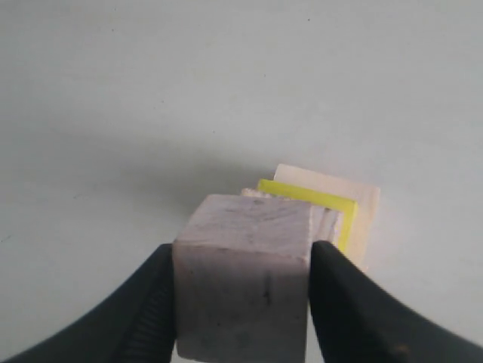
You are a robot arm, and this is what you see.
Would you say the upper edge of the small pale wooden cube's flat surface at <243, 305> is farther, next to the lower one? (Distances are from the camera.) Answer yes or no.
no
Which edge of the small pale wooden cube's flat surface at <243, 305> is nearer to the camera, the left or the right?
the right edge
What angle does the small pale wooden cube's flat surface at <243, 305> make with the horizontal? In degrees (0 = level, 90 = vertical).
22°
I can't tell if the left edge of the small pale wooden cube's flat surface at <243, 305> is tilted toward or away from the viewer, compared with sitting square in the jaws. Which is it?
away from the viewer
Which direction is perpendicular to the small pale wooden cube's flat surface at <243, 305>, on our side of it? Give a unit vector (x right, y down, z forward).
x=-0.20, y=0.27, z=-0.94
